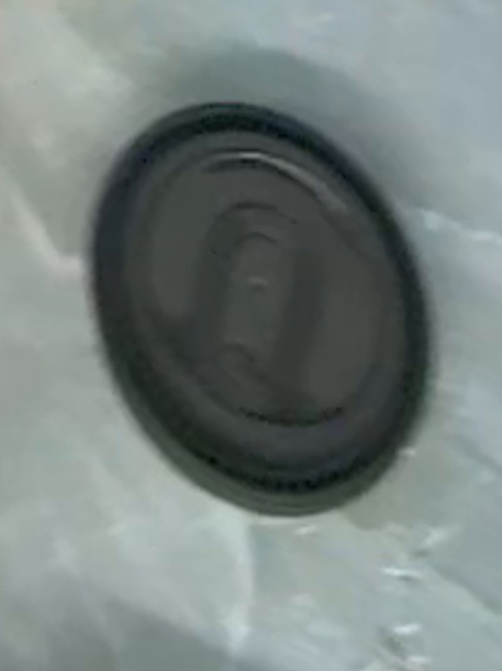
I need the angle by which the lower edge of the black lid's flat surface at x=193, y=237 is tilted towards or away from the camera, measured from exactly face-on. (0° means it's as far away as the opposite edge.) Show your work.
Normal (right, down, forward): x=0.07, y=-0.15, z=-0.99
Result: towards by 10 degrees
